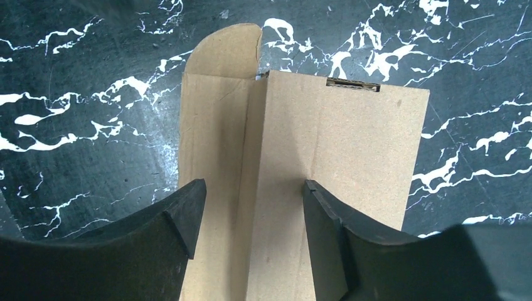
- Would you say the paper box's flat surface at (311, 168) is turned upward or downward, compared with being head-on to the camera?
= Down.
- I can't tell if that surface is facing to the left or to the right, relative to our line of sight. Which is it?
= Right.
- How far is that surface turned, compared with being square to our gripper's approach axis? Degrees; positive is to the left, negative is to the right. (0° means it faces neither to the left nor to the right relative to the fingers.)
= -7
